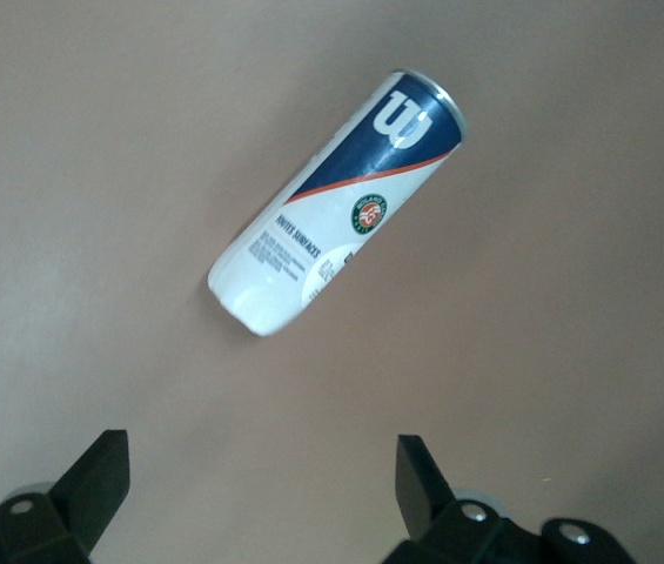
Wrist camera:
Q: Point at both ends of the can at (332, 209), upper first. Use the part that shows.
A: (442, 88) and (234, 317)
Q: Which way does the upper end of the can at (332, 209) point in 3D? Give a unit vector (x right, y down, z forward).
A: (0.68, -0.74, -0.01)
